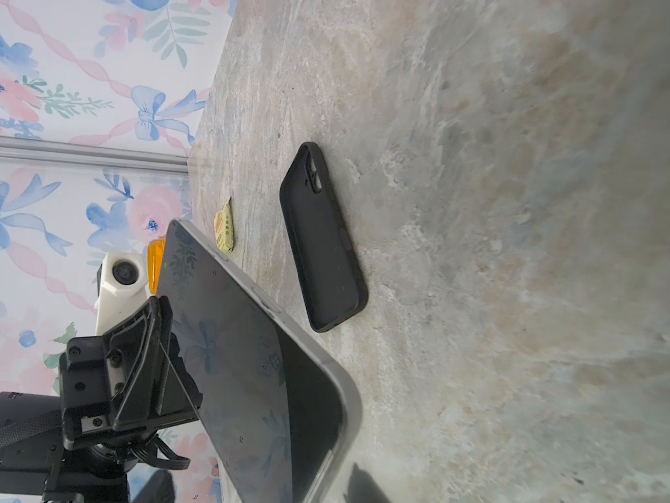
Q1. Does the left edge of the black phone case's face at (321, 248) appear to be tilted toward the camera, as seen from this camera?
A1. No.

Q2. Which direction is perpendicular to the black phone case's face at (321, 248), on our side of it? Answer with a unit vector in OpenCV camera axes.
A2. (-0.80, 0.01, -0.60)

